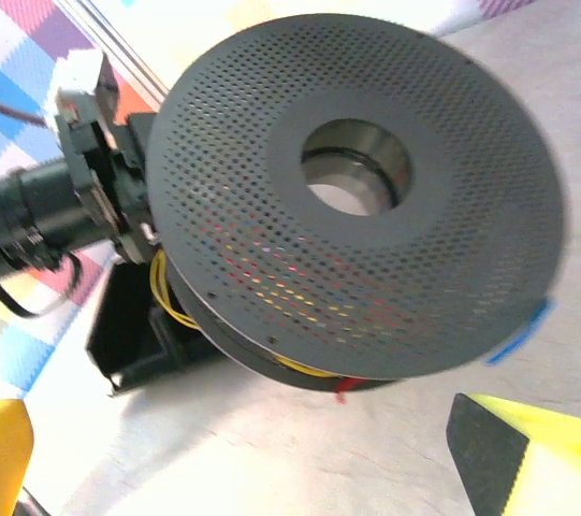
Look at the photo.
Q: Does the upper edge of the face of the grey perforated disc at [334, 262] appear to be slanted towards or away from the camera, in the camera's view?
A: away from the camera
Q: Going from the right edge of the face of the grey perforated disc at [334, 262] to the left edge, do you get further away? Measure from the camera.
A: no
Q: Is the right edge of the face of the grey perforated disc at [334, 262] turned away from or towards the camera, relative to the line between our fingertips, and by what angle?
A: 1 deg away from the camera
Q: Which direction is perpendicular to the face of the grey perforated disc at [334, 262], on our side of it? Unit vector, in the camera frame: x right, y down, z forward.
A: x=0.14, y=-0.37, z=-0.92
